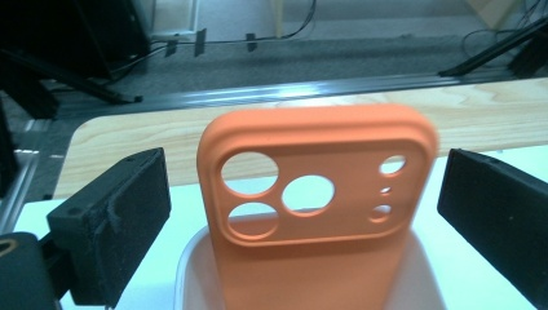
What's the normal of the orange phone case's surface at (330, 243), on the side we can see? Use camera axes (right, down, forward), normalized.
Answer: x=0.05, y=0.57, z=-0.82
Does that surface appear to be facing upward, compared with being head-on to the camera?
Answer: Nope.
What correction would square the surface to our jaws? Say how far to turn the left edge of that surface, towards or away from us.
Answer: Turn it 3° away from us.
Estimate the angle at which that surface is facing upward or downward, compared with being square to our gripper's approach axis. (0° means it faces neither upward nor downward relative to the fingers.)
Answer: 17° down.
